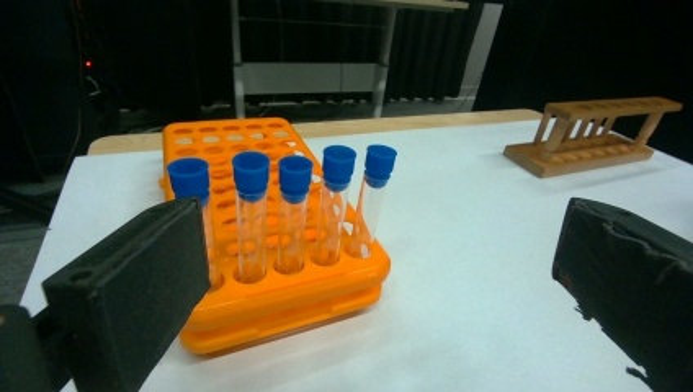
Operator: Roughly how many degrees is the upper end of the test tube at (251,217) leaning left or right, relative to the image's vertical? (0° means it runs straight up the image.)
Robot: 0°
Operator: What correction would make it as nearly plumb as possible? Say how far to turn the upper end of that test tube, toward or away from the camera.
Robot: turn it away from the camera by 7°
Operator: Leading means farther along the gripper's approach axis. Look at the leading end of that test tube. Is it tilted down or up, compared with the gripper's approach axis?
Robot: down
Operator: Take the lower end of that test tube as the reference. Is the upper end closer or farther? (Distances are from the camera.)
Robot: closer
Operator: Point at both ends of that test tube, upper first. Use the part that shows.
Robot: (251,152) and (252,283)
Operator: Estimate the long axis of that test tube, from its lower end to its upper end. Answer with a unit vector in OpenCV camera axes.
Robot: [0.16, -0.77, -0.62]
